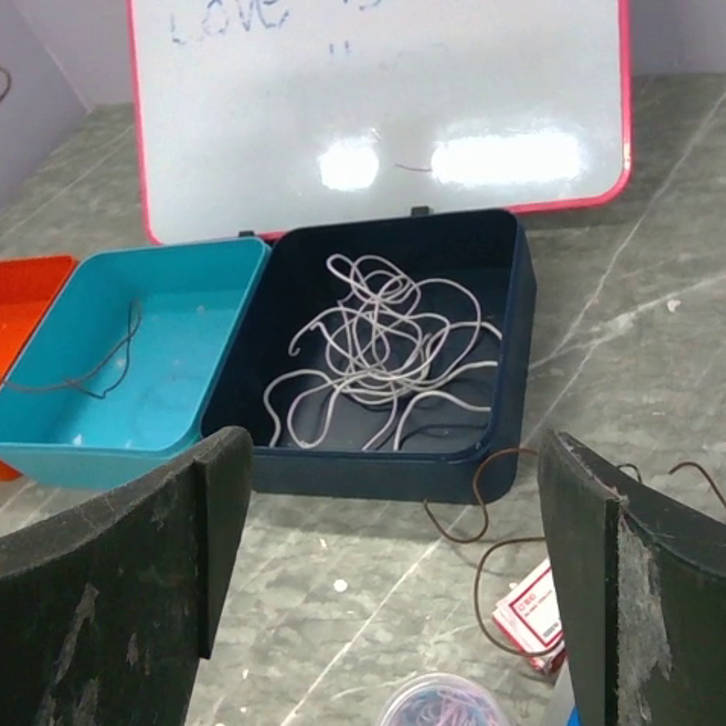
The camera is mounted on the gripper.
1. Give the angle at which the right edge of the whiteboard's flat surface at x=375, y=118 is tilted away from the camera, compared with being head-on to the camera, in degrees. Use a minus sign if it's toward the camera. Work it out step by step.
Normal (right, down, forward): (-0.47, 0.10, -0.88)
Result: -27
